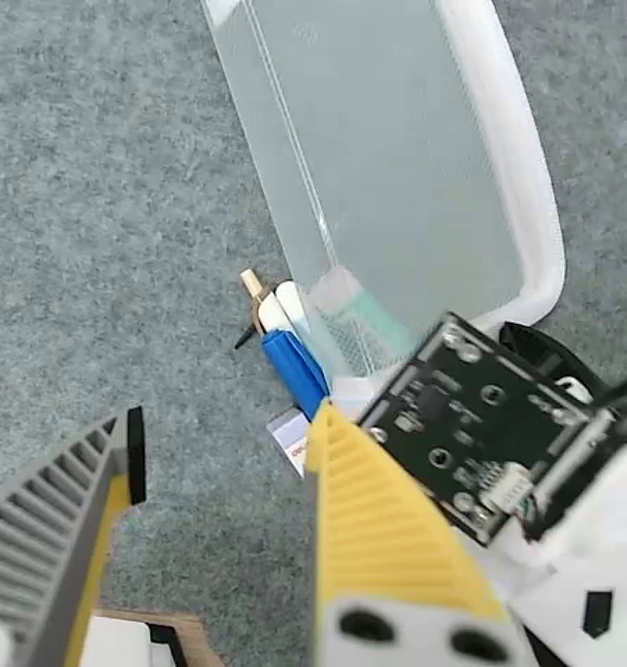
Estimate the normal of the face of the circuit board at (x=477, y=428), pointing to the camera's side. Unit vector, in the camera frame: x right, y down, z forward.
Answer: (-0.13, 0.00, -0.99)
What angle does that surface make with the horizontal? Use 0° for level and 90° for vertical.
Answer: 25 deg
